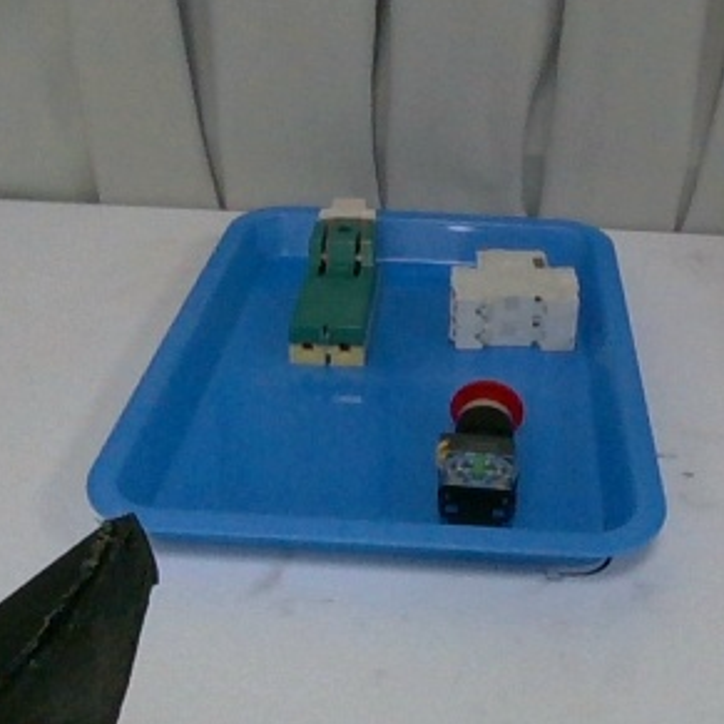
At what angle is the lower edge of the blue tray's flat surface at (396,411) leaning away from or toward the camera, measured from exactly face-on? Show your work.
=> Normal (right, down, forward): [-0.03, -0.83, -0.56]
Result: toward the camera by 53°
